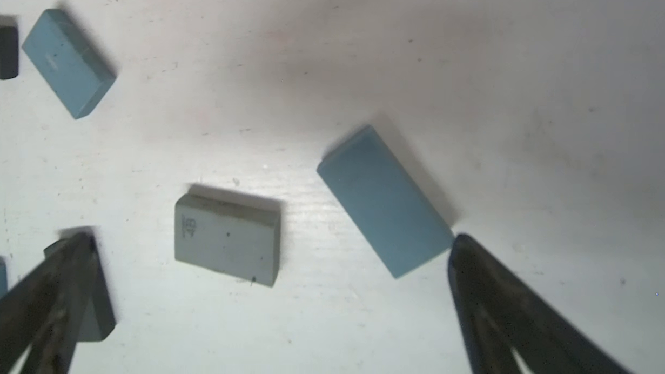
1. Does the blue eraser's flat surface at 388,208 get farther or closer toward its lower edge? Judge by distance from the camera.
farther
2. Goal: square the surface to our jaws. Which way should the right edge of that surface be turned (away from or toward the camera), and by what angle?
turn it away from the camera by 18°
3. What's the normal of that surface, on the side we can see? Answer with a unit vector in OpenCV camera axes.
x=-0.16, y=0.43, z=-0.89
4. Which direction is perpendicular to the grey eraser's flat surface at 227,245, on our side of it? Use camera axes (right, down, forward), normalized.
x=-0.14, y=0.40, z=-0.91
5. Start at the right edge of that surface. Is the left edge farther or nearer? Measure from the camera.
farther
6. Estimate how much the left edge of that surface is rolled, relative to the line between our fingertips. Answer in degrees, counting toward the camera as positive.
-17
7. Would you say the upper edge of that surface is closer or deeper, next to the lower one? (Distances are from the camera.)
closer
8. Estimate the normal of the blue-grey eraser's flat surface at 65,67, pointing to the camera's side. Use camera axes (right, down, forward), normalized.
x=-0.15, y=0.40, z=-0.91
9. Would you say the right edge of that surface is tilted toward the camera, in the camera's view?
yes
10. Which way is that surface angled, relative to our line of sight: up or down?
down
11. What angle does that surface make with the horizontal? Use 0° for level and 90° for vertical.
0°
